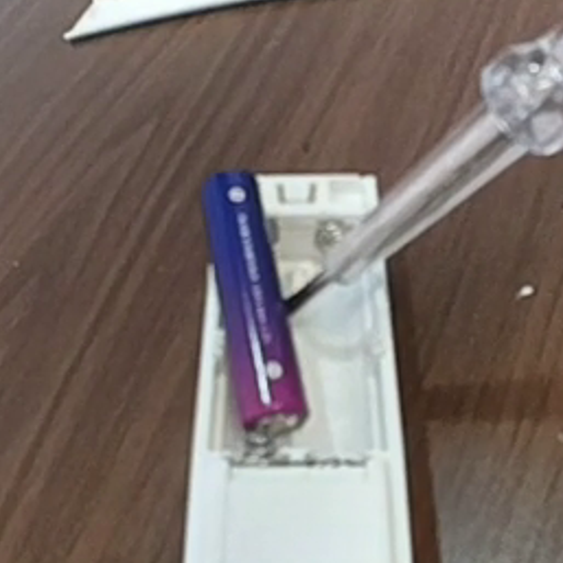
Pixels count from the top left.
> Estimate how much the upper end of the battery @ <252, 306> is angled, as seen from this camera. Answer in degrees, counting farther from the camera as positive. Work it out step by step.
Ends: upper <224, 172>; lower <280, 440>
Axis, lower to upper (right, down, forward): (-0.19, -0.80, 0.57)
Result: 35
